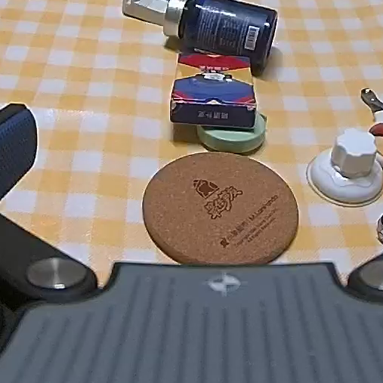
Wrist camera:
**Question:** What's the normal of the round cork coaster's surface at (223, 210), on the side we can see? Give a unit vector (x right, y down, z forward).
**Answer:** (0.06, -0.65, -0.76)

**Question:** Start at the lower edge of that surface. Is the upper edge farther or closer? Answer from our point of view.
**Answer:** Farther.

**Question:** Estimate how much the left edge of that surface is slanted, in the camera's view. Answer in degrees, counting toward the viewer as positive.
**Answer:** 7

